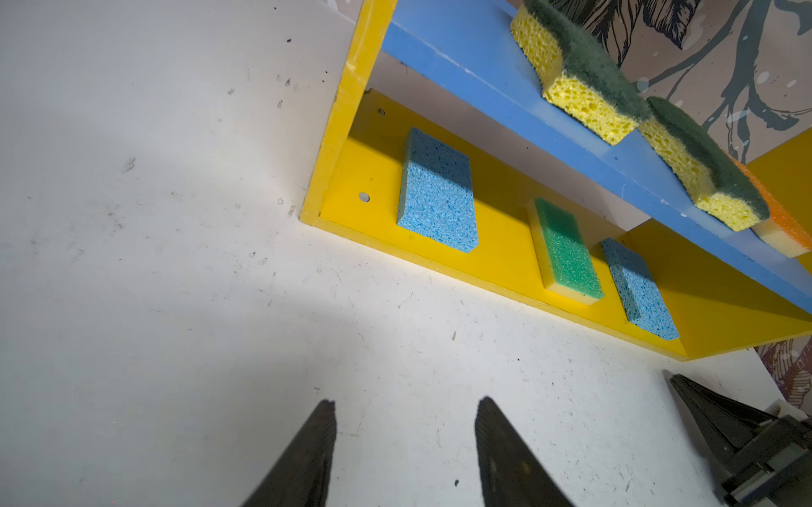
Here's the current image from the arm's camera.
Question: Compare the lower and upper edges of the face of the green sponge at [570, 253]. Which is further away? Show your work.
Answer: Normal (right, down, forward): x=0.44, y=-0.49, z=-0.75
Result: The upper edge.

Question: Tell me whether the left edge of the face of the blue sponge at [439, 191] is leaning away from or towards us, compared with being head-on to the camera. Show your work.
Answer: Normal (right, down, forward): x=0.45, y=-0.49, z=-0.75
Result: Towards us.

